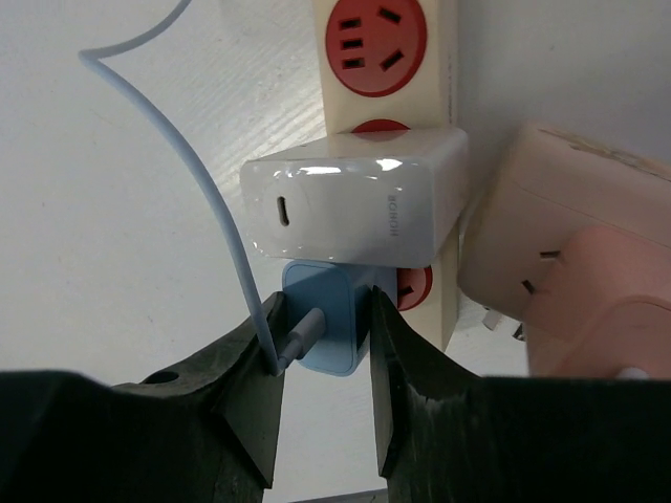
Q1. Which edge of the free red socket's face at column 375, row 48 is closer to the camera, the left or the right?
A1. the right edge

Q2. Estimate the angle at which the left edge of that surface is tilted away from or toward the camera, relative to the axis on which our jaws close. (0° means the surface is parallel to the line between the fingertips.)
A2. away from the camera by 16 degrees

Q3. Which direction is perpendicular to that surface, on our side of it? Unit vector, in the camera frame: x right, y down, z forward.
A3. (-0.30, 0.44, -0.85)

